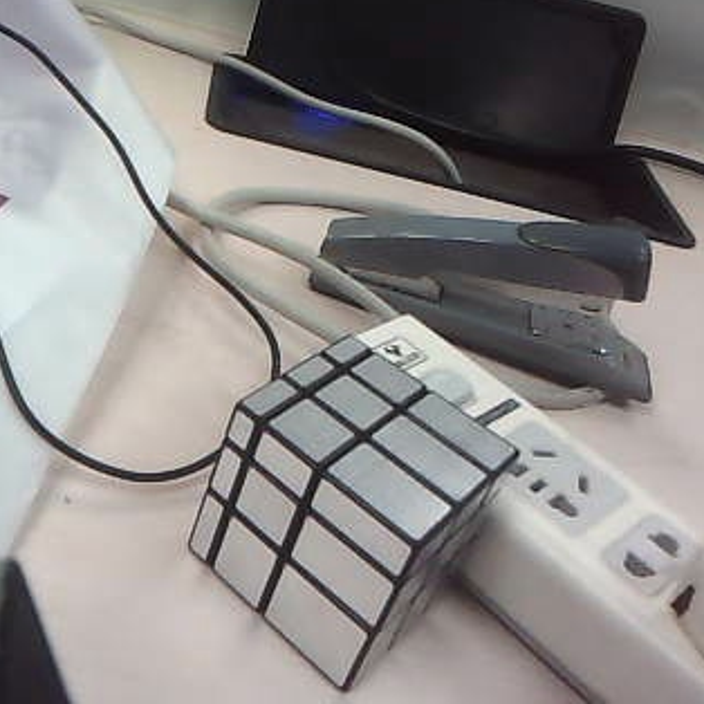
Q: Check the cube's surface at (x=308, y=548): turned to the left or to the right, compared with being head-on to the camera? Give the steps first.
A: Normal (right, down, forward): [-0.52, 0.35, -0.78]
Result: left
